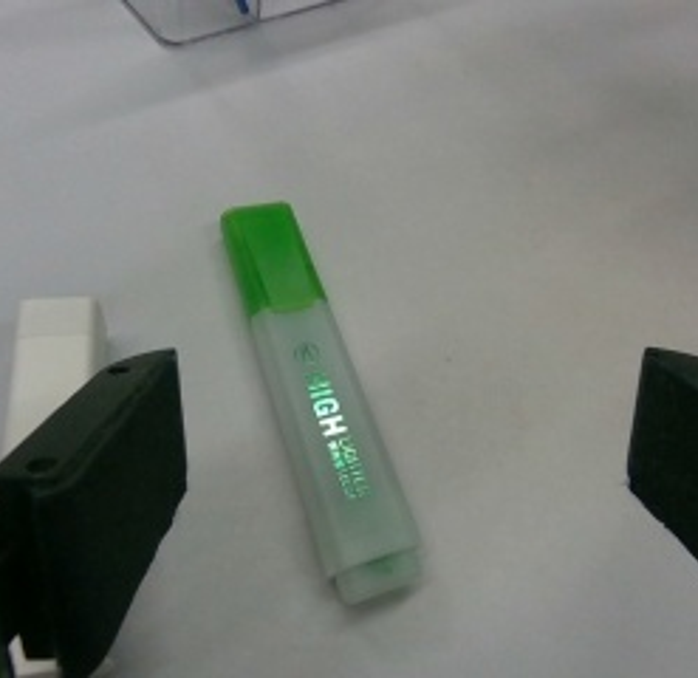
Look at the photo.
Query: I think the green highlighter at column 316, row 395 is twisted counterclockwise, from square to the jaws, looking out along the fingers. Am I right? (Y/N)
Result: Y
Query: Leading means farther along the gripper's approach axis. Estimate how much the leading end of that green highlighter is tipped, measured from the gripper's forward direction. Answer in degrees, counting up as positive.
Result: 45
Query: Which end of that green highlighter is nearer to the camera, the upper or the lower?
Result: the lower end
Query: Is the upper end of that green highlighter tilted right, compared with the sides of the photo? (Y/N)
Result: N
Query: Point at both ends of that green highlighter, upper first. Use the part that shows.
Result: column 253, row 202 and column 382, row 595
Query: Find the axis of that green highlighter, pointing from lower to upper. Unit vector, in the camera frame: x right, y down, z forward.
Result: x=-0.31, y=-0.84, z=0.44
